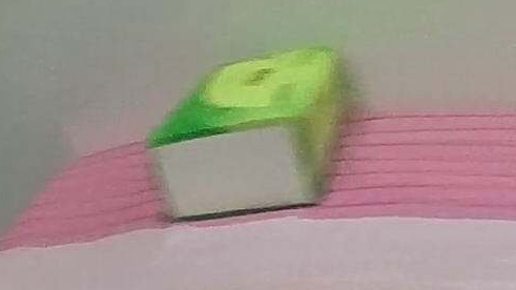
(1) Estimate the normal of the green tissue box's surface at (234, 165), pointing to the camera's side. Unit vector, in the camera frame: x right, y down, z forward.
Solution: [-0.23, 0.41, -0.88]
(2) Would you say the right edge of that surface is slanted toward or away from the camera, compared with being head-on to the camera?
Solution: Toward the camera.
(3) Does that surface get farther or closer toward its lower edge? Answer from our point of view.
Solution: Farther.
